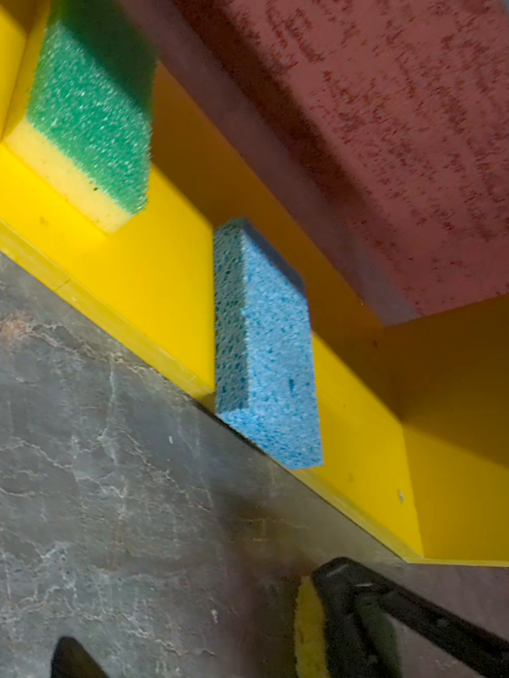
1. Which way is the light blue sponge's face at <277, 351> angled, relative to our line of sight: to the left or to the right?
Right.
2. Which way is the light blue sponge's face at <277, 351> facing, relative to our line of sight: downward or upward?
Up.
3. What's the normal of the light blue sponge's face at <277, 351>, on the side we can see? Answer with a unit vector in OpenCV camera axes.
(0.89, -0.29, -0.34)
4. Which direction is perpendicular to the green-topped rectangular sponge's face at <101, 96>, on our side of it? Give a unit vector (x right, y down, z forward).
(0.89, -0.28, -0.35)
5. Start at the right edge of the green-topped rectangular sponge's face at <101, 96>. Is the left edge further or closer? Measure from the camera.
Closer.
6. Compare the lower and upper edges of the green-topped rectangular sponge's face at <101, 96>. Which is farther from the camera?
The upper edge.
